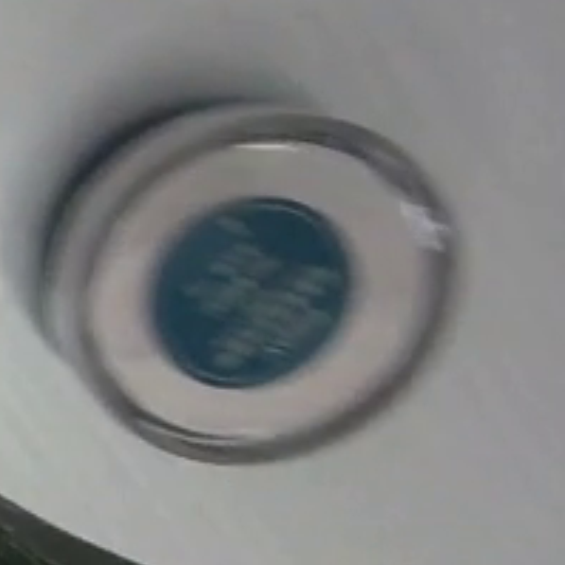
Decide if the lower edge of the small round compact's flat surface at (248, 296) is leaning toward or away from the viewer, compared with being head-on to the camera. Away from the viewer.
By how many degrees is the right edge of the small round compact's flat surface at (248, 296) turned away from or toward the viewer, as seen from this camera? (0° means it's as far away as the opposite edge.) 22° away from the viewer.
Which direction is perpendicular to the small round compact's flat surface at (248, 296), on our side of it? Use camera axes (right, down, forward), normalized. [0.37, 0.26, -0.89]
